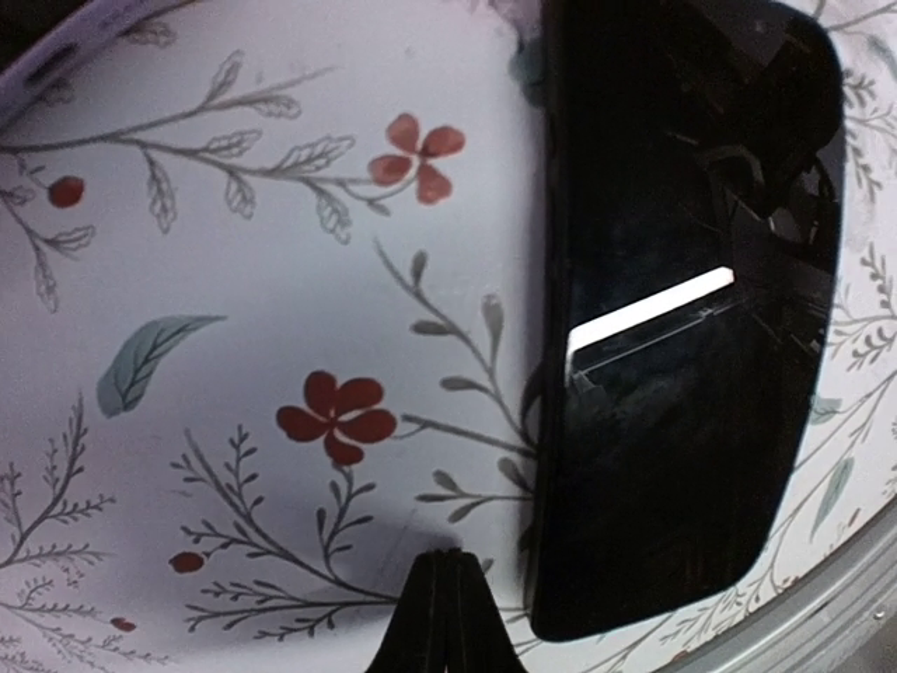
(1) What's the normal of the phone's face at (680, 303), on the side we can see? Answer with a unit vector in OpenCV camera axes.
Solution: x=0.16, y=0.29, z=-0.94
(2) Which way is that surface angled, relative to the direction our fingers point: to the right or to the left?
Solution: Right
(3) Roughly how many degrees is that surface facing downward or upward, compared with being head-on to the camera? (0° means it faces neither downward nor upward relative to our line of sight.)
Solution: 17° down
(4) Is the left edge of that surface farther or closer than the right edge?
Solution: Closer
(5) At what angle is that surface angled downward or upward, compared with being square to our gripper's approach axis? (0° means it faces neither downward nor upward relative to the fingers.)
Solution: 9° up
